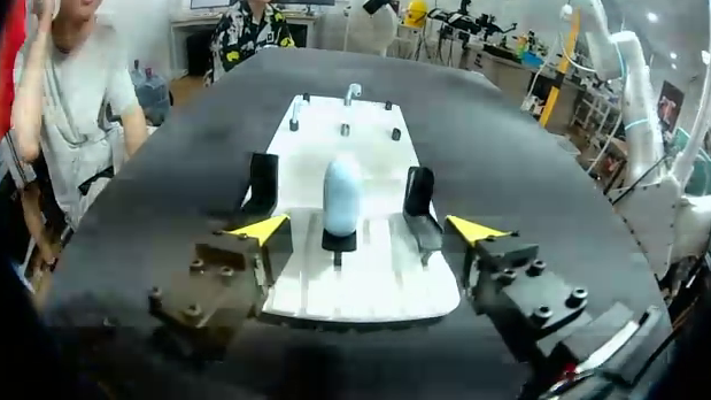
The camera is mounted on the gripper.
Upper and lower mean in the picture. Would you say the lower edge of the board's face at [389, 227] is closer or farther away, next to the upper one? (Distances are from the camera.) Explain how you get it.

Normal (right, down, forward): (0.11, -0.68, -0.72)
Result: Closer

